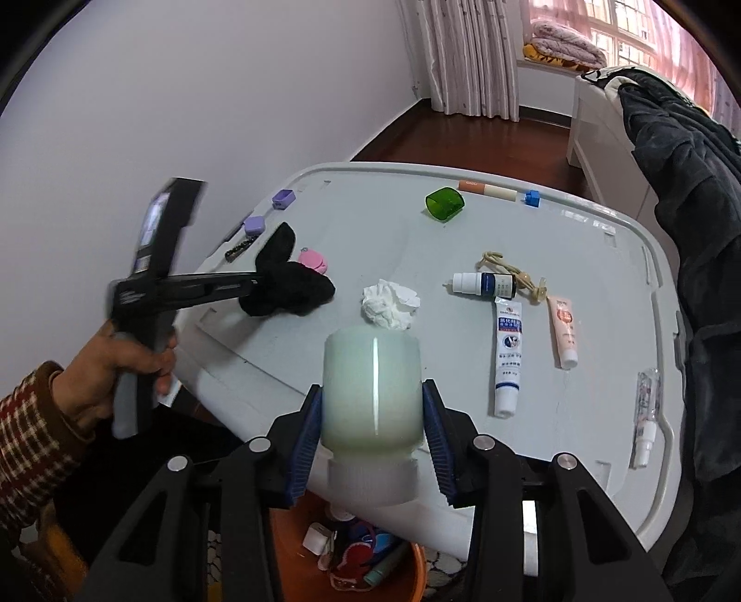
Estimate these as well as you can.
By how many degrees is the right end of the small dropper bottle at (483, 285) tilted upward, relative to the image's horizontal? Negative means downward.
-5
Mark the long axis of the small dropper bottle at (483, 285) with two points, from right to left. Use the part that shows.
(516, 288) and (450, 282)
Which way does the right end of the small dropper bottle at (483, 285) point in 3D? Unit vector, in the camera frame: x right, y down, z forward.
(0.90, 0.07, -0.42)
